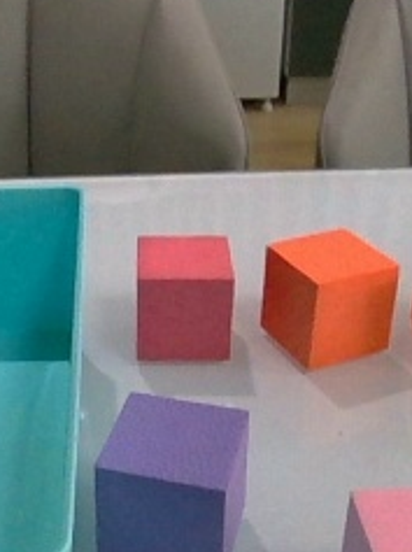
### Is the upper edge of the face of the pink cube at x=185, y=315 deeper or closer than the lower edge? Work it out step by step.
Normal (right, down, forward): [0.09, 0.52, -0.85]
Result: Closer.

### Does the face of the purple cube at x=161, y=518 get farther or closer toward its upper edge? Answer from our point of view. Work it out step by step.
Normal (right, down, forward): [-0.19, 0.50, -0.84]
Result: Closer.

